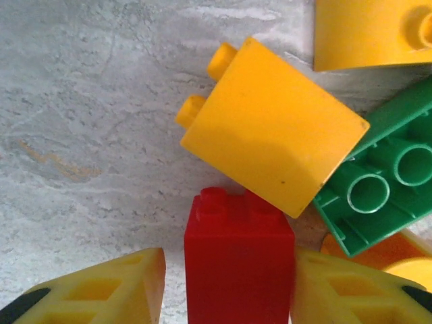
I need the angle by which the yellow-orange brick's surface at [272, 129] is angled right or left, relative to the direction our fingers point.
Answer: 0 deg
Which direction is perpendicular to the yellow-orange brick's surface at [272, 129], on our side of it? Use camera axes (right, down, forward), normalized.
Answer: [-0.02, 0.25, -0.97]
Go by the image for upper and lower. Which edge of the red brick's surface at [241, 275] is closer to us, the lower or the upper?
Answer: upper
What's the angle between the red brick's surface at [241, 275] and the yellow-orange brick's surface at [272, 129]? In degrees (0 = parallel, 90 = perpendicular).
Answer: 2 deg
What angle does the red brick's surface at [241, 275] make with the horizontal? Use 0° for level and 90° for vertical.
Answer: 2 deg
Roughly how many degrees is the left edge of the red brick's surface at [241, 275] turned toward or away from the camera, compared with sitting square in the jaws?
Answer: 2 deg toward
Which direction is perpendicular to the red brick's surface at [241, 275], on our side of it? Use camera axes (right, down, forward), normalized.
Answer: [0.01, 0.23, -0.97]
